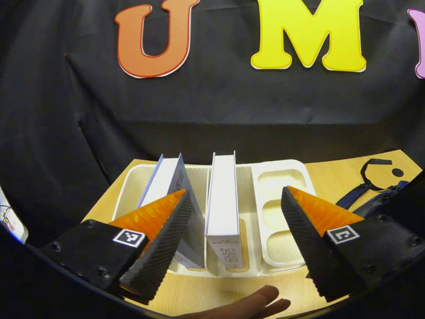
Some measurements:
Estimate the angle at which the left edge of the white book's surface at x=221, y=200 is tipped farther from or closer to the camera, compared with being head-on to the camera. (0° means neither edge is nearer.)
Farther from the camera by 5°.
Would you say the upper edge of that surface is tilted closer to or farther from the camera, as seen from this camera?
Farther from the camera.
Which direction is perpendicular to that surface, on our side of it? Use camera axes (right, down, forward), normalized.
[-0.08, -0.80, -0.60]
